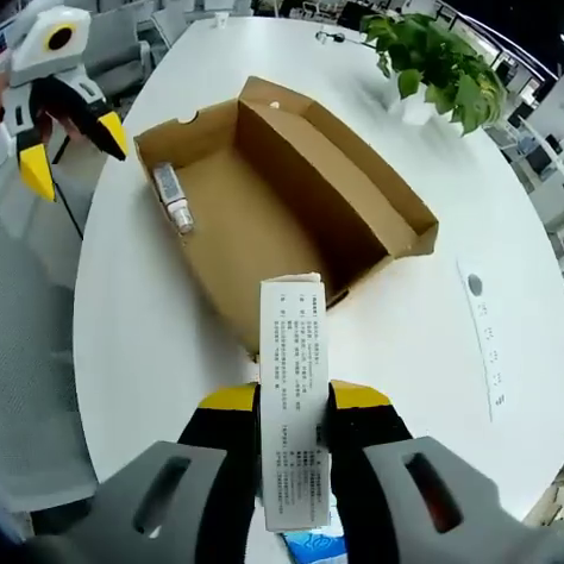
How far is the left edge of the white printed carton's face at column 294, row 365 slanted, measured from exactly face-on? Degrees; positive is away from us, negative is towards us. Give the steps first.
Normal (right, down, forward): x=0.01, y=-0.37, z=-0.93
Result: -3
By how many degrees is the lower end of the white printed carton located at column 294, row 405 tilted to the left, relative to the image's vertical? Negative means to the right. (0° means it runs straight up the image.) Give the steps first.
Ends: lower column 299, row 532; upper column 290, row 273
Result: -2
